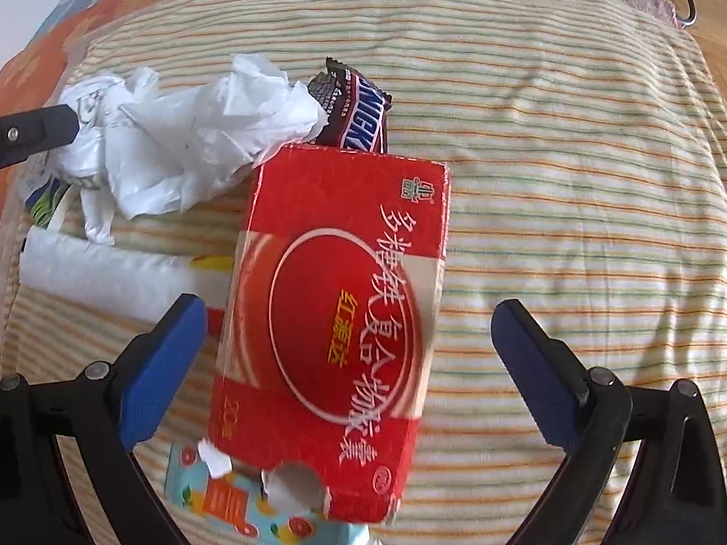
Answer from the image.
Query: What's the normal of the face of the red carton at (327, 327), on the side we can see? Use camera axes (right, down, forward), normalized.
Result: x=-0.09, y=-0.10, z=-0.99
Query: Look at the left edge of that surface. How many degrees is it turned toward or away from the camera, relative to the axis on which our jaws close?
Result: away by 8°
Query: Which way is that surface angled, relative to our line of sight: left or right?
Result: left
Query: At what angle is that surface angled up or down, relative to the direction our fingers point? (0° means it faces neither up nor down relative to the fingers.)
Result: up by 33°
